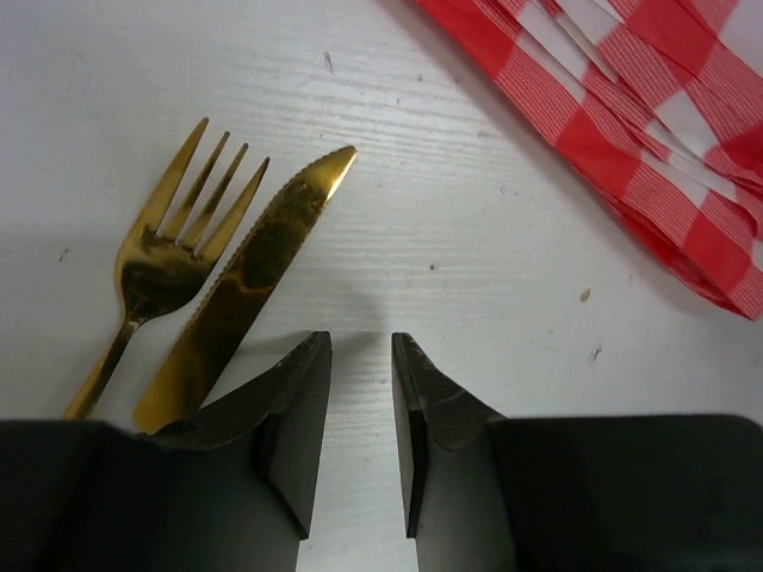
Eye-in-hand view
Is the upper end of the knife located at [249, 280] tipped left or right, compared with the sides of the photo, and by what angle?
32 deg right
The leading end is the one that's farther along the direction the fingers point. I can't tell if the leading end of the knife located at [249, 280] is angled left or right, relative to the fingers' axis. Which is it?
Right
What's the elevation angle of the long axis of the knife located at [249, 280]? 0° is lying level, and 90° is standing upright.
1 deg
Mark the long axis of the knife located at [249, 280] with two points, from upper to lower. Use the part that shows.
[340, 138] and [152, 435]
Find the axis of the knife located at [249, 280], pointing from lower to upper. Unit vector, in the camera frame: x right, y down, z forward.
(0.53, -0.85, 0.06)
